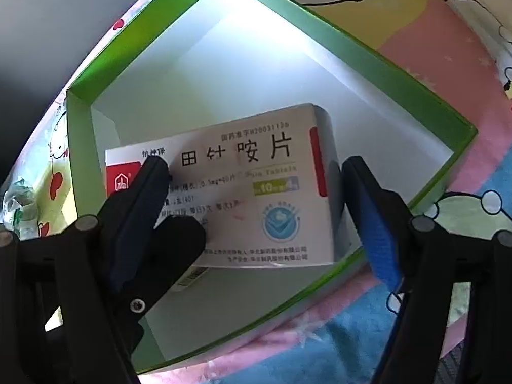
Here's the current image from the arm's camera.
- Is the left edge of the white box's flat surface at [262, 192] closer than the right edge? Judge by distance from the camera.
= Nope.
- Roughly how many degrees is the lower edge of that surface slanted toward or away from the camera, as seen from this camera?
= Away from the camera by 3°.
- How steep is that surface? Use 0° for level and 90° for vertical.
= 17°.
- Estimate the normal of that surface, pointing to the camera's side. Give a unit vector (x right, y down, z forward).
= [-0.41, 0.05, -0.91]
